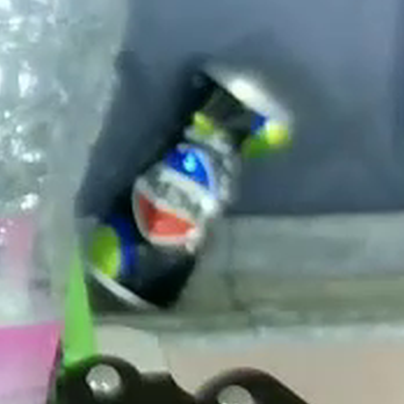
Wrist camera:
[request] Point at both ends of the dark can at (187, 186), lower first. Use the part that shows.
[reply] (110, 293) and (259, 78)
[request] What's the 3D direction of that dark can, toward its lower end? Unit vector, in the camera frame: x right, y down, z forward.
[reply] x=-0.57, y=0.81, z=0.11
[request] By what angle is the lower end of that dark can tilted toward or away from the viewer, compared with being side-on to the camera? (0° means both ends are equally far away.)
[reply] away from the viewer by 6°
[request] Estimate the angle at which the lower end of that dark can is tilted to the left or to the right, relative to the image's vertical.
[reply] to the left by 35°
